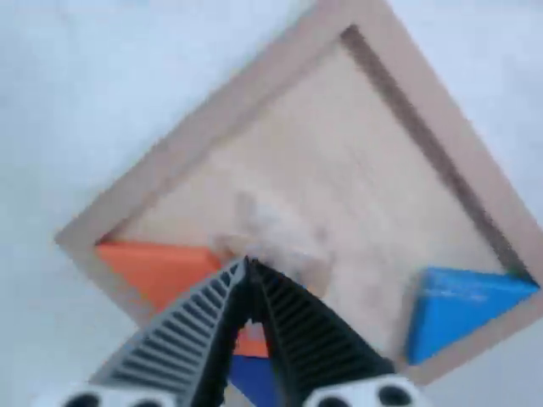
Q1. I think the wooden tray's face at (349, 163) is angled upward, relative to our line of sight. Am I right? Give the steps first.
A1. Normal (right, down, forward): (-0.04, 0.29, -0.96)
Result: No.

